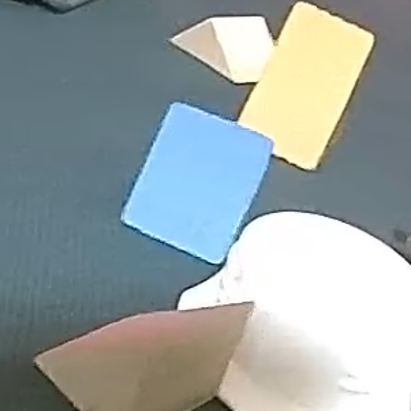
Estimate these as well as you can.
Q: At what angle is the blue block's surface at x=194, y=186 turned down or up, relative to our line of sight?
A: 17° up
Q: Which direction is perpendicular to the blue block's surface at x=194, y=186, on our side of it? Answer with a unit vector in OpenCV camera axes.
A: (-0.03, -0.28, -0.96)
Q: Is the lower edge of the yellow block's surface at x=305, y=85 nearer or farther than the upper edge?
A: nearer
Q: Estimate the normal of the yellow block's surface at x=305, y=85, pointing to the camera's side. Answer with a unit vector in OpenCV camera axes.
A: (-0.06, -0.27, -0.96)
